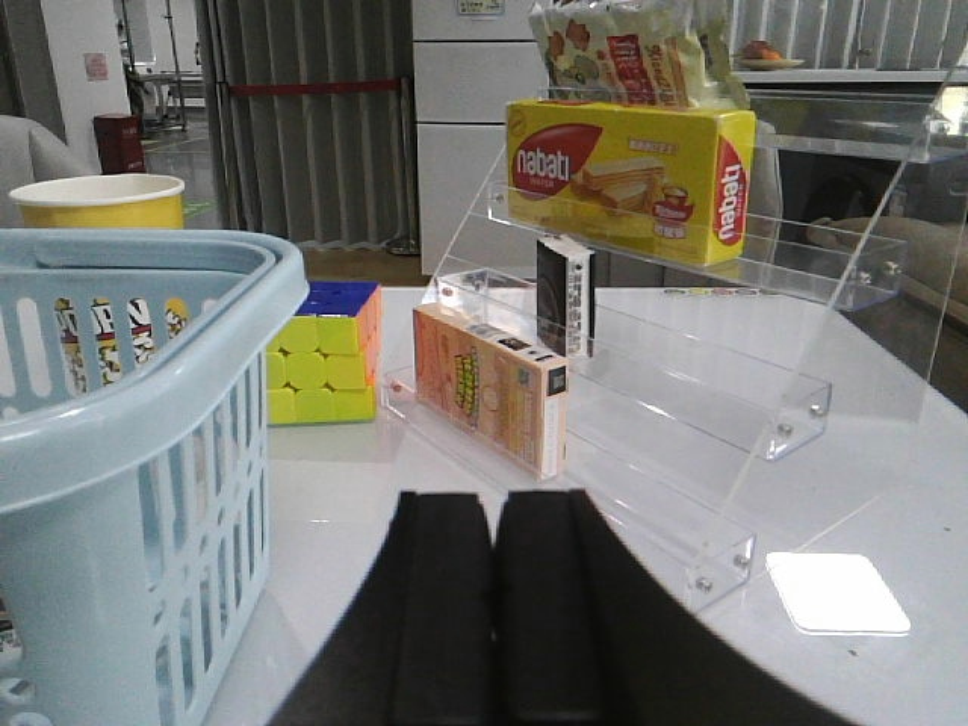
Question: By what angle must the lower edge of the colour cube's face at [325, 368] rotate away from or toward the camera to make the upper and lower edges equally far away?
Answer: turn it 26° toward the camera

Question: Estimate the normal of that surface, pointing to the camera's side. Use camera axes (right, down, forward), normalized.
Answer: (0.06, 0.43, -0.90)

